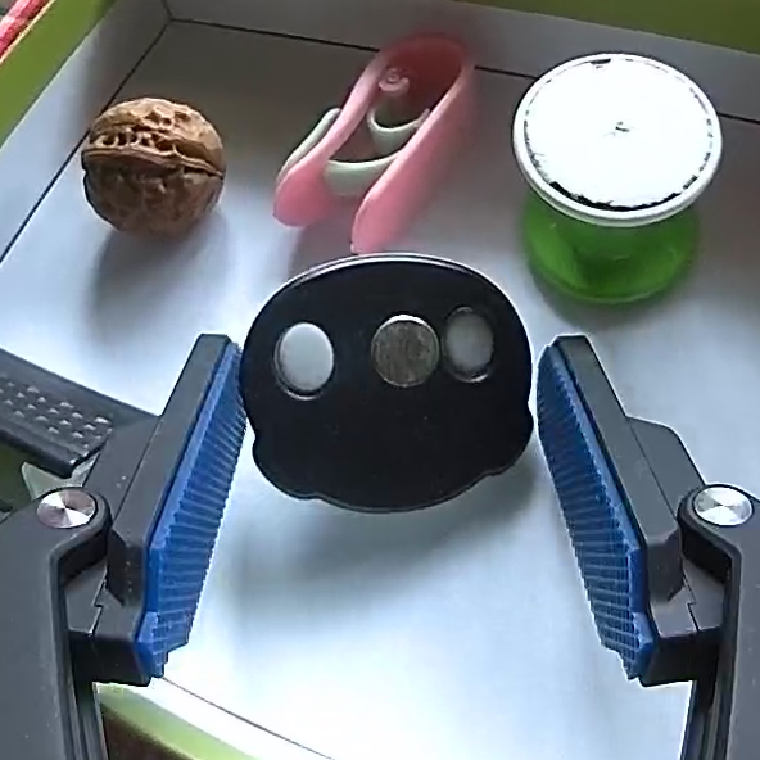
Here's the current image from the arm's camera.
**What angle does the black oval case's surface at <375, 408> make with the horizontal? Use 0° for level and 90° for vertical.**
36 deg

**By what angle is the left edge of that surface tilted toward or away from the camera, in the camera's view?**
Toward the camera by 1 deg

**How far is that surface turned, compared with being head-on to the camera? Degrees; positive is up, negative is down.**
-15

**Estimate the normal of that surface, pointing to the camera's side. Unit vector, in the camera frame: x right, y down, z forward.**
x=0.02, y=0.22, z=-0.98

